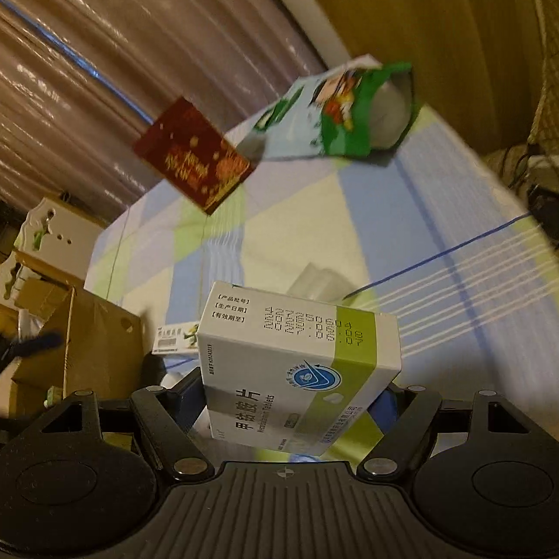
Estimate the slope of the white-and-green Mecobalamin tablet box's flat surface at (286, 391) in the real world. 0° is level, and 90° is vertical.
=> 70°.
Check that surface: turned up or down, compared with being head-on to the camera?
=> Down.
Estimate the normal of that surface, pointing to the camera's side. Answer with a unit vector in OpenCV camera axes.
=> x=-0.16, y=0.64, z=-0.75
